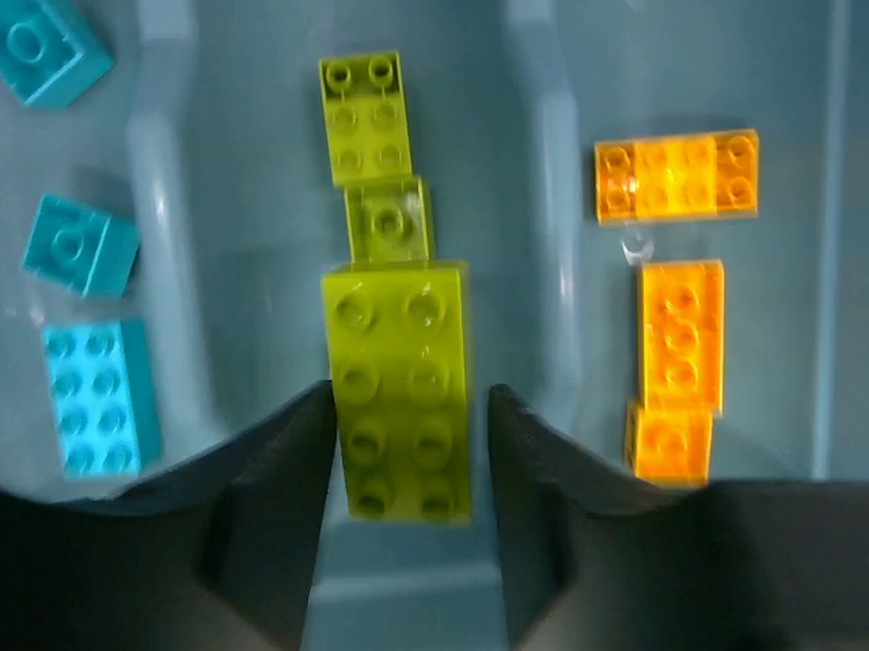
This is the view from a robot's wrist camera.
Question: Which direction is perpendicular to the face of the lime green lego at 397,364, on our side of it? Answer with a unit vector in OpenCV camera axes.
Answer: (-0.13, 0.21, -0.97)

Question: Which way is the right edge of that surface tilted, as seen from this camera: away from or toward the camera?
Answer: Toward.

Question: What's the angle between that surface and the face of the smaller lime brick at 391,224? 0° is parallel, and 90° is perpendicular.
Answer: 11°.

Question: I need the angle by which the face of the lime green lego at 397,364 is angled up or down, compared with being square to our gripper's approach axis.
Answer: Up by 37°.

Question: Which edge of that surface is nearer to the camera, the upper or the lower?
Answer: Upper.

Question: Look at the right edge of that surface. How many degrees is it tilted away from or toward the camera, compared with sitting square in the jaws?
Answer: Toward by 8°.

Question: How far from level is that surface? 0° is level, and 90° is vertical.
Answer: 13°.

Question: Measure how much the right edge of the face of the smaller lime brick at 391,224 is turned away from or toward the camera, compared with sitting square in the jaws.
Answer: Toward by 3°.

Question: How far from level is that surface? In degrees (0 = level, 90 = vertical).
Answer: 5°.

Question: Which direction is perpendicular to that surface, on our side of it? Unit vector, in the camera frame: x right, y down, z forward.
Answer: (-0.04, 0.04, -1.00)

